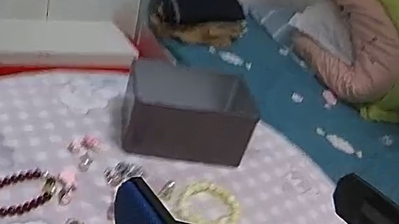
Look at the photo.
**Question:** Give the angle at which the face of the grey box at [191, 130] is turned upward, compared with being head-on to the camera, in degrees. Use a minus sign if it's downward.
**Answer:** -35

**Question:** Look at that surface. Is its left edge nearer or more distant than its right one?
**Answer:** Nearer

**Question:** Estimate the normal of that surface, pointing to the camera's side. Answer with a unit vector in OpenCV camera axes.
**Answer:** x=0.19, y=0.53, z=-0.83

